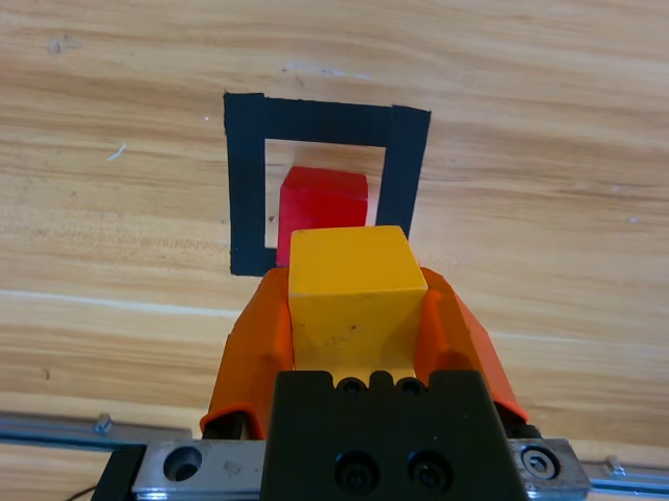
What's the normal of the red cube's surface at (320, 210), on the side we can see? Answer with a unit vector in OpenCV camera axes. [-0.07, 0.43, -0.90]
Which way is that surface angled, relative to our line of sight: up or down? down
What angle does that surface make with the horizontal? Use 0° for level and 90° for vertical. 2°
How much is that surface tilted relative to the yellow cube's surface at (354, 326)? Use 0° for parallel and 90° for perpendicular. 9°
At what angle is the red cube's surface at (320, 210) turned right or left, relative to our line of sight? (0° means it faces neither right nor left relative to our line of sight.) left by 6°
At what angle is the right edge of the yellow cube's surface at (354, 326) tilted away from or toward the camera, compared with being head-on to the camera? away by 7°
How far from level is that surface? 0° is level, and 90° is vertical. 7°
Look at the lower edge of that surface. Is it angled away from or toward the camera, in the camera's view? away
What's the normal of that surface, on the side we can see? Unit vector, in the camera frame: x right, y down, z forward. [0.05, 0.51, -0.86]
